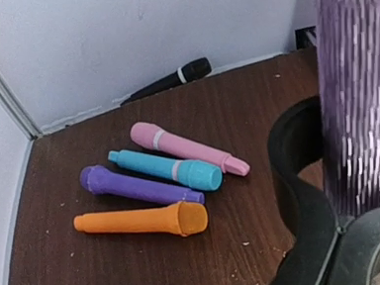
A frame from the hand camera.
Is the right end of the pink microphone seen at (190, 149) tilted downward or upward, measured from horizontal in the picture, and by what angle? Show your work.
Ends: right (249, 168); left (131, 129)
Result: 18 degrees downward
